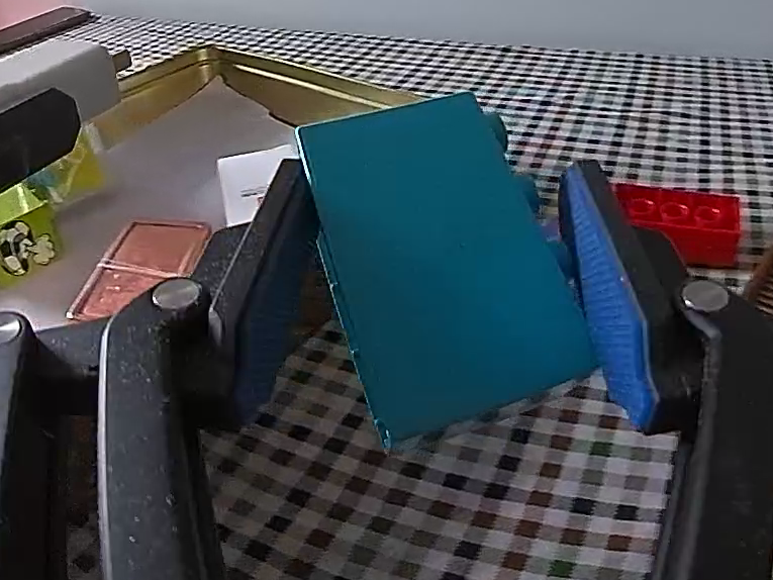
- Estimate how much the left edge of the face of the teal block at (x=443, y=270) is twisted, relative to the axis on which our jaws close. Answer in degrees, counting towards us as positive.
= 2
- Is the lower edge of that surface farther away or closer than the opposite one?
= Closer
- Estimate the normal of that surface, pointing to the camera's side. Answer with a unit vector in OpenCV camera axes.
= x=-0.02, y=-0.32, z=-0.95
